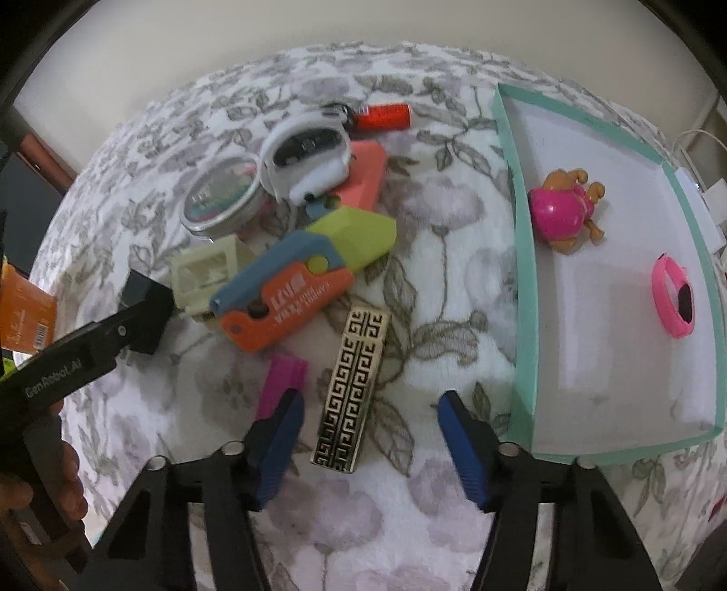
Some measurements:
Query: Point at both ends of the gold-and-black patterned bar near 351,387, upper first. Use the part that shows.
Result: 372,304 and 330,470
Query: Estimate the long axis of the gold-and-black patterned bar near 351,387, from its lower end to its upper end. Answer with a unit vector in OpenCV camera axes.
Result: (0.24, -0.92, 0.32)
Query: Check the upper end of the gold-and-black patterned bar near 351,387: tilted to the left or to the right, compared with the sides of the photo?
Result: Right.
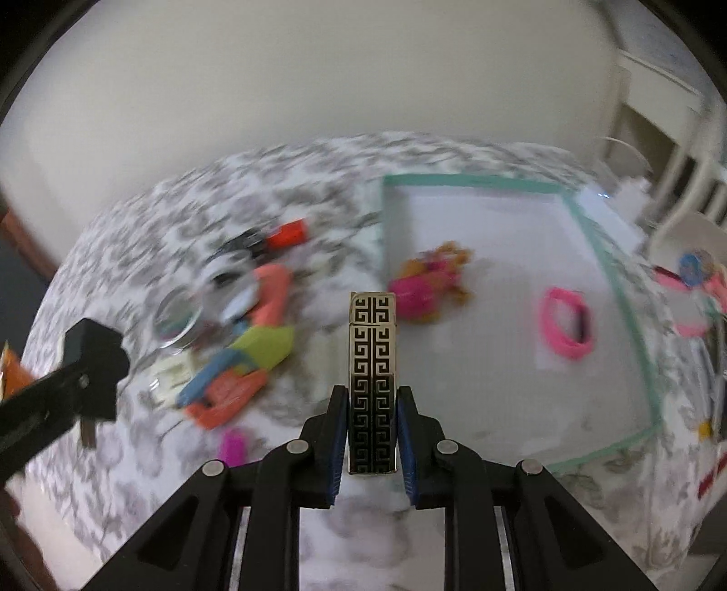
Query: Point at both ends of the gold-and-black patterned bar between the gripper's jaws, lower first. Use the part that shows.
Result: 371,474 and 374,292
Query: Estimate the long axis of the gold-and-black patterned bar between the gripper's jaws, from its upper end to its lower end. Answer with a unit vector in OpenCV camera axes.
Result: (-0.02, 0.96, -0.27)
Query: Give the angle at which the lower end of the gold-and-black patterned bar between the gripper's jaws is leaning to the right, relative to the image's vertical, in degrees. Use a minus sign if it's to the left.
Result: -1
